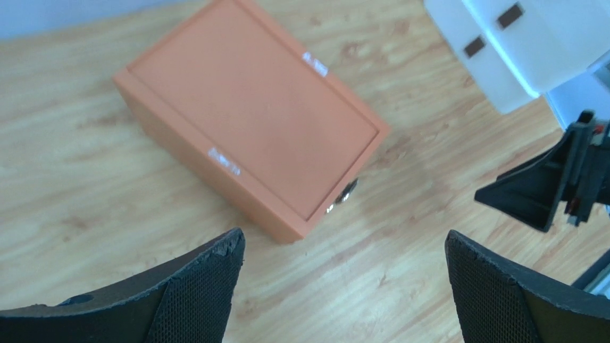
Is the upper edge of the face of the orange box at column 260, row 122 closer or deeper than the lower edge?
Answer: Deeper.
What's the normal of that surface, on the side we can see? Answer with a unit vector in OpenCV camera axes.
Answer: [0.23, -0.25, -0.94]
